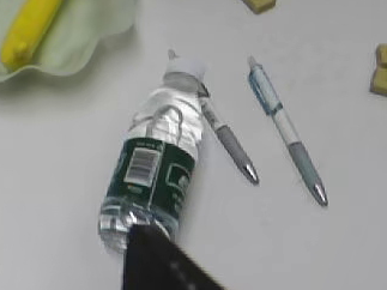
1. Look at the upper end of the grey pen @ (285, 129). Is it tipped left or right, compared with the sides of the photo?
left
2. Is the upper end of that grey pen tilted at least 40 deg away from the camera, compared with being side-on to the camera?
no
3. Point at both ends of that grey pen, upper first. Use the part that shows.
(247, 57) and (326, 205)
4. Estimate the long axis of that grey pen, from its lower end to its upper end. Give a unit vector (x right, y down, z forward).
(-0.34, -0.86, 0.39)
